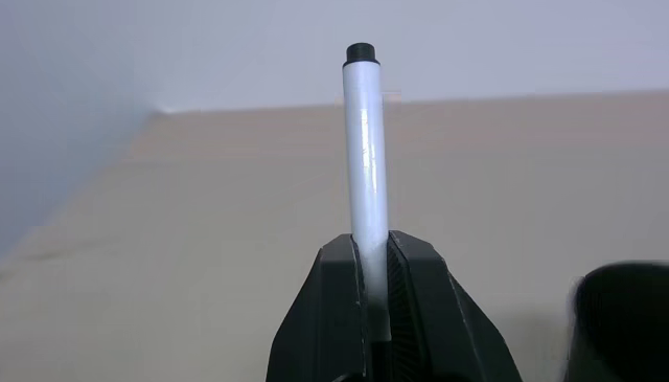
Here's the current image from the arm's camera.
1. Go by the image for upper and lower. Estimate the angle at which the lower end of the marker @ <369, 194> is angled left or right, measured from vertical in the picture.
Right by 5 degrees.
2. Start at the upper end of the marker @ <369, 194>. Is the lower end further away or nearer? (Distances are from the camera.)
Nearer.
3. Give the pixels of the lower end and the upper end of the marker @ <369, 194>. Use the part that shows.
<380, 341> and <356, 43>
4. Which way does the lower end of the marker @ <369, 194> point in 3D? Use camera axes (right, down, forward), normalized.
(0.06, 0.96, -0.27)
